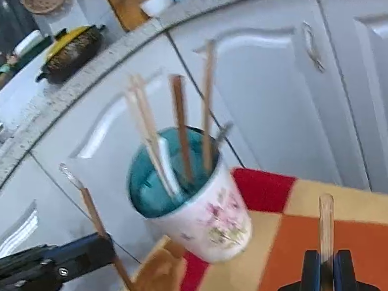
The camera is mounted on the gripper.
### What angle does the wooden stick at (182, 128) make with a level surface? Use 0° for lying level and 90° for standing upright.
65 degrees.

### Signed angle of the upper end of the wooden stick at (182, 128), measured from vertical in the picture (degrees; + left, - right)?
7

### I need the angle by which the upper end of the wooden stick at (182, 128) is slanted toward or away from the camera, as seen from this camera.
Toward by 33 degrees.

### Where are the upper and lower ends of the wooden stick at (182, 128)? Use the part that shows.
(177, 74) and (190, 183)

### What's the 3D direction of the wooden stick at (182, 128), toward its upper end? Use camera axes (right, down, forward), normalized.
x=-0.11, y=-0.81, z=-0.58

